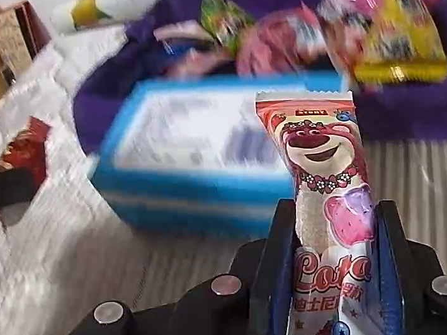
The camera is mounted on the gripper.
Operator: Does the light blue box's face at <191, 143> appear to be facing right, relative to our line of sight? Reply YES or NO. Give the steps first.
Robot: Normal (right, down, forward): [-0.34, -0.58, -0.74]
Result: NO
